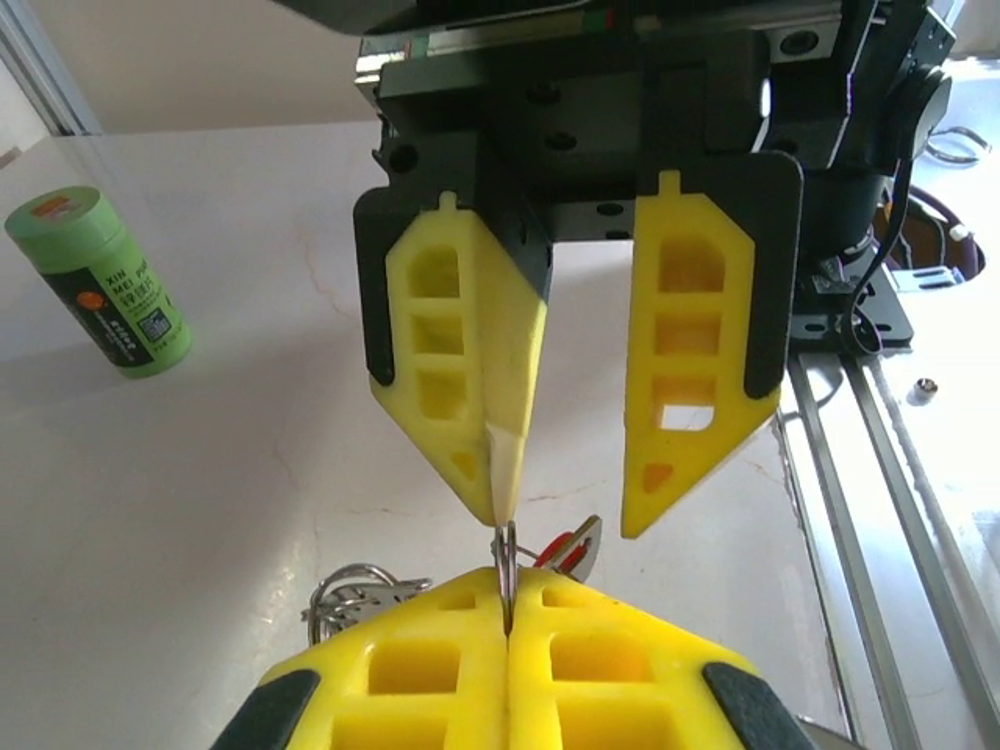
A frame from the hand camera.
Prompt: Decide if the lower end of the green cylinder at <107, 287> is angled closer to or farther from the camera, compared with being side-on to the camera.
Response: farther from the camera

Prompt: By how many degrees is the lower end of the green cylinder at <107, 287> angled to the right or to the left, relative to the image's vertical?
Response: 34 deg to the right

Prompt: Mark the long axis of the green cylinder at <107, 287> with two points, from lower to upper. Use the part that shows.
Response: <162, 370> and <45, 194>

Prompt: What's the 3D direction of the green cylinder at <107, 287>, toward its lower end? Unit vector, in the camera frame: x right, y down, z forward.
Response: x=0.10, y=0.71, z=0.70

